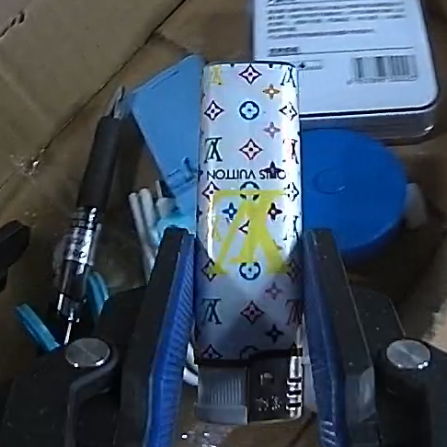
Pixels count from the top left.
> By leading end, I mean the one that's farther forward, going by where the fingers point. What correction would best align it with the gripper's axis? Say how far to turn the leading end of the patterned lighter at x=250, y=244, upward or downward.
Turn it down by 55°.
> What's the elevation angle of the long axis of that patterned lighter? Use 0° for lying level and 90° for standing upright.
10°.
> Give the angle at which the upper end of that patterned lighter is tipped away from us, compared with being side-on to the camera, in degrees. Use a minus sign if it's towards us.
7
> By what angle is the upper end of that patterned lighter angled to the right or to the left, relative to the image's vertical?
Left by 1°.
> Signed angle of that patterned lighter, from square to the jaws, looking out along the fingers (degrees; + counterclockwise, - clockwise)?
1
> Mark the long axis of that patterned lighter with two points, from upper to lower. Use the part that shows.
x=248, y=63 and x=252, y=423
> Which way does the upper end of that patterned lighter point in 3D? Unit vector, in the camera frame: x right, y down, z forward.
(0.00, -0.99, 0.14)
